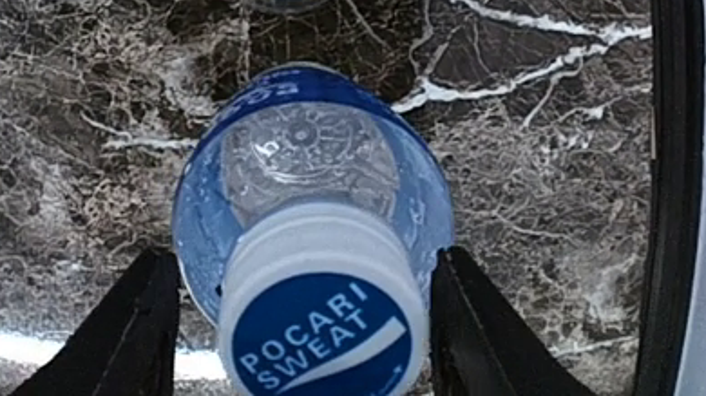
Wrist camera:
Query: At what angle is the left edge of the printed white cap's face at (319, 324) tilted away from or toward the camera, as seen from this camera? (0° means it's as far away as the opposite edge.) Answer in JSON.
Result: {"direction": "toward", "degrees": 3}
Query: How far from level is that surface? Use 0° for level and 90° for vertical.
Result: 1°
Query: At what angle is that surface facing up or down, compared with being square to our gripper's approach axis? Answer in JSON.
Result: {"direction": "up", "degrees": 33}
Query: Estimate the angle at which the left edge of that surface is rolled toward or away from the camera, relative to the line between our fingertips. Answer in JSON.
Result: {"direction": "toward", "degrees": 2}
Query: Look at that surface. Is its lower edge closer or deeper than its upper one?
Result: deeper
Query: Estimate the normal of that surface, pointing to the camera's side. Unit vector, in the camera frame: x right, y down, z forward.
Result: [0.10, 0.24, -0.96]
